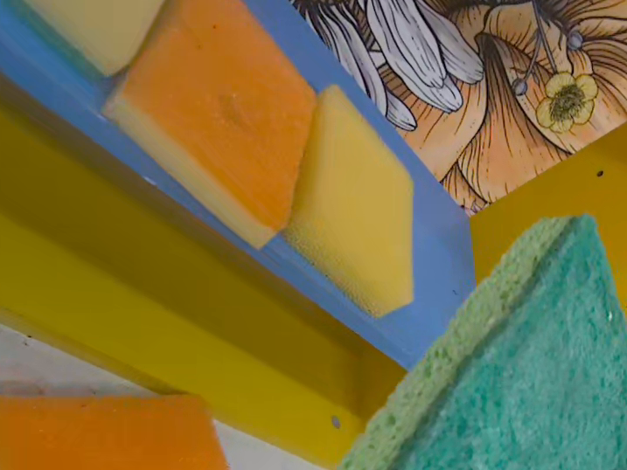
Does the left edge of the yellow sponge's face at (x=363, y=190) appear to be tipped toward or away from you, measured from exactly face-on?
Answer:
Toward
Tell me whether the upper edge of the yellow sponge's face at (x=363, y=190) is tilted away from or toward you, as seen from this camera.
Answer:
Away
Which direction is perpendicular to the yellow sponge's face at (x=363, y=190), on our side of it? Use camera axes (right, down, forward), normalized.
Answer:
x=0.68, y=-0.50, z=-0.53
